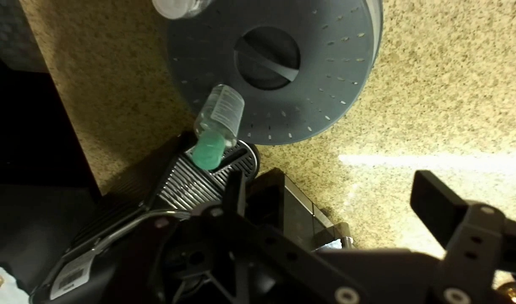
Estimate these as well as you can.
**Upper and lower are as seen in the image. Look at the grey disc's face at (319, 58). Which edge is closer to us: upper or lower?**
upper

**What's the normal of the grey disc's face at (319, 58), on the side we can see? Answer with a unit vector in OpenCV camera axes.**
(-0.08, 0.57, -0.82)

